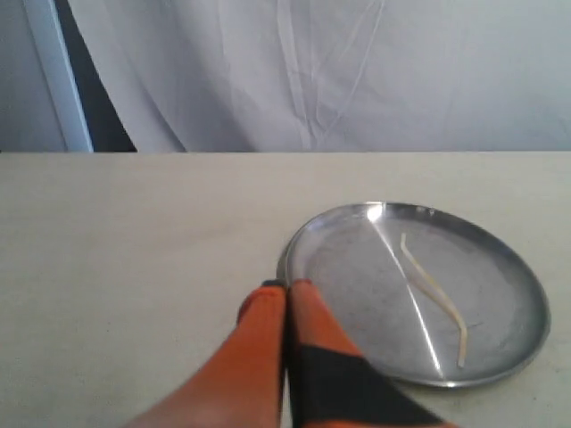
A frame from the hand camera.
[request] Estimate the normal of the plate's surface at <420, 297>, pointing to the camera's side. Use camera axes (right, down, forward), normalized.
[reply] [0.00, -0.81, -0.58]
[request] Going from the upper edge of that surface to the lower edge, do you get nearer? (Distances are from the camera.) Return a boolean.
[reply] True
